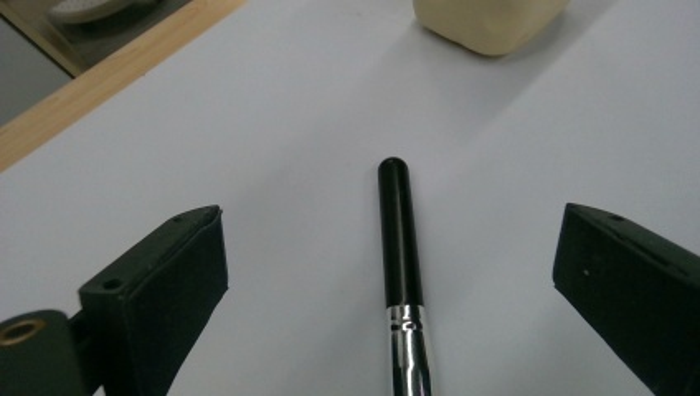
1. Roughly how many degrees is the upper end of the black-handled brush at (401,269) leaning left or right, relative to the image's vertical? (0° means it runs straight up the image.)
5 deg left.
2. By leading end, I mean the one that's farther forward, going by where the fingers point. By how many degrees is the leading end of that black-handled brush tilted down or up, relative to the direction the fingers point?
43 deg up.
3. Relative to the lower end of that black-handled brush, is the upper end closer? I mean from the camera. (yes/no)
No.
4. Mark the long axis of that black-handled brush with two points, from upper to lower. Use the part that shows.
(390,157) and (413,395)
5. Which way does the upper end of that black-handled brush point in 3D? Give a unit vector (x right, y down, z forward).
x=-0.02, y=-0.87, z=0.49
